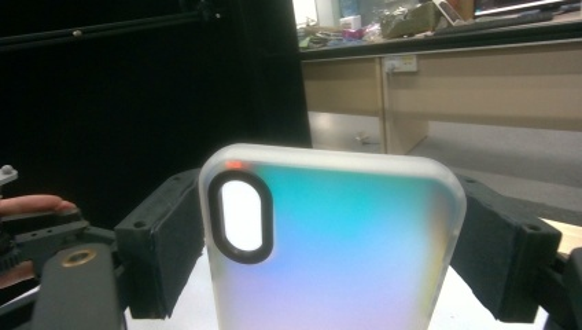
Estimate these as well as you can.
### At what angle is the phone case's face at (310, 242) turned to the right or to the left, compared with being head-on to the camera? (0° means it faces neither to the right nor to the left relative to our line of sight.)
Left by 3°.

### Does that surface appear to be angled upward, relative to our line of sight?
No.

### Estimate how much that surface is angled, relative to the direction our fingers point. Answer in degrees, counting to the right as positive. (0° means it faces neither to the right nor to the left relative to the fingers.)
-6

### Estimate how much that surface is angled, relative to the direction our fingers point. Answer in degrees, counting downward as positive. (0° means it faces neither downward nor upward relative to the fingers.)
4

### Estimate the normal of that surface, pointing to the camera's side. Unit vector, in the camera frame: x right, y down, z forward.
[-0.09, 0.35, -0.93]

